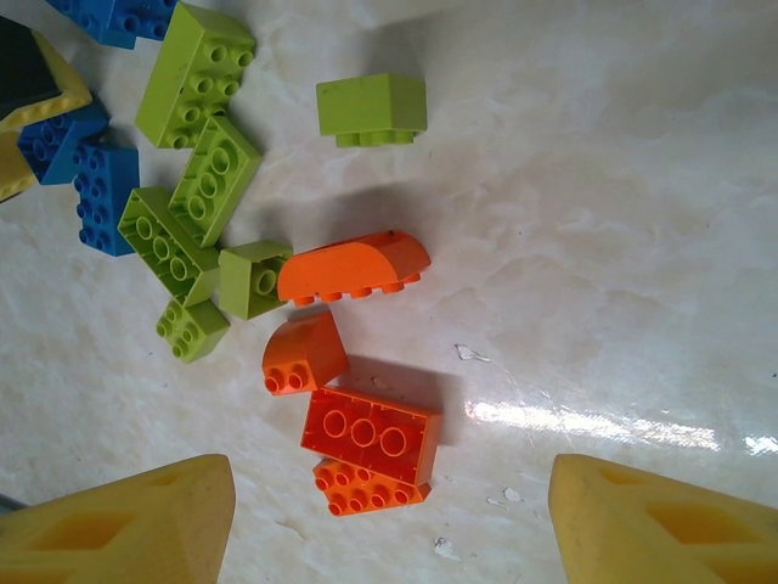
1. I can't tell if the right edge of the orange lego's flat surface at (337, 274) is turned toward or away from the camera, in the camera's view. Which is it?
toward the camera
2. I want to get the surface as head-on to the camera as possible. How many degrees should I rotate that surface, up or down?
turn it 18 degrees up
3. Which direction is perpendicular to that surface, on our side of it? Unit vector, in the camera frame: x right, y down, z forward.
[-0.46, 0.29, -0.84]
